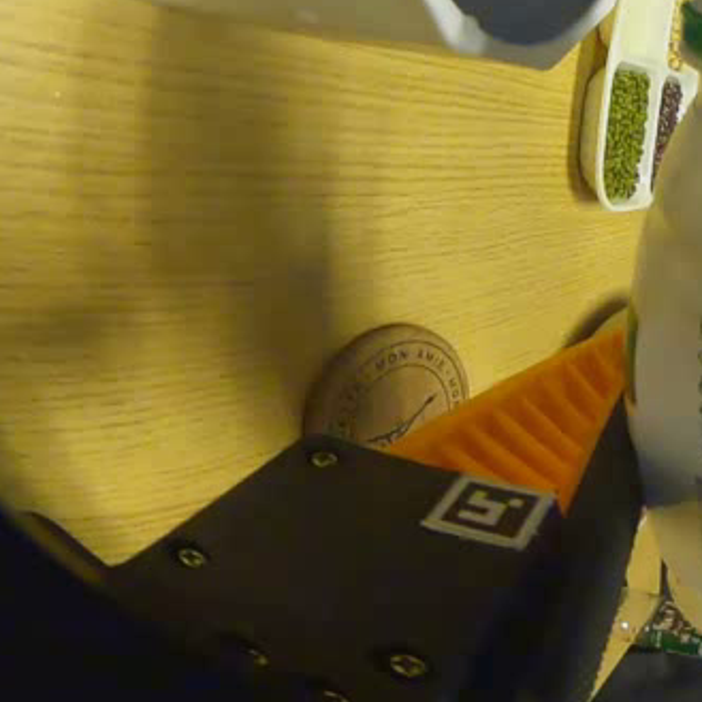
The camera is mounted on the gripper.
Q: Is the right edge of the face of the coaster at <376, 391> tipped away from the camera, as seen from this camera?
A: Yes.
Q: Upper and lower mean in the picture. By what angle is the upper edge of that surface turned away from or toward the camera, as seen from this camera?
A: 0°.
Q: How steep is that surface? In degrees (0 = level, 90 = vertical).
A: 19°.
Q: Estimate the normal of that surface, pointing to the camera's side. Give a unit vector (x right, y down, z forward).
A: [0.67, -0.02, -0.74]
